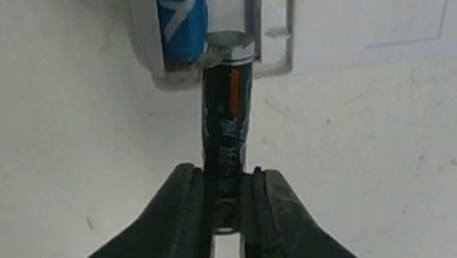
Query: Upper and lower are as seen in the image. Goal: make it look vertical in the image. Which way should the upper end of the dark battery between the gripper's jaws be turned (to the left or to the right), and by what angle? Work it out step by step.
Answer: Ends: upper (227, 31); lower (220, 233)
Result: Turn it 2° left
